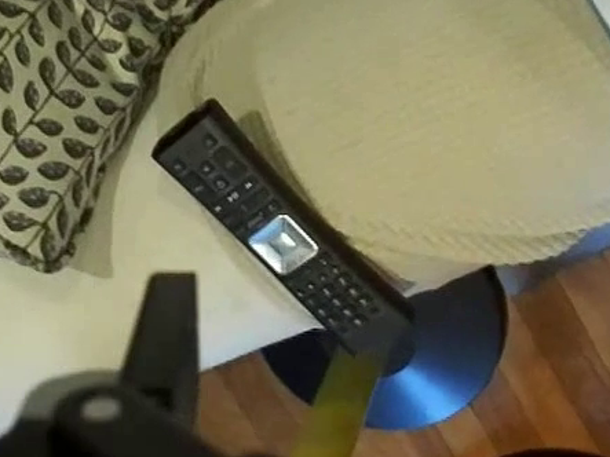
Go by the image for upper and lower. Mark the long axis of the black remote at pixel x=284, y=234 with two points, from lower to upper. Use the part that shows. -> x=393, y=346 and x=176, y=124
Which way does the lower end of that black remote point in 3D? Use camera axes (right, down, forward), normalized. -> [0.66, 0.68, 0.32]
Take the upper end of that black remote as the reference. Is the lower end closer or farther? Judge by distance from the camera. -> Farther
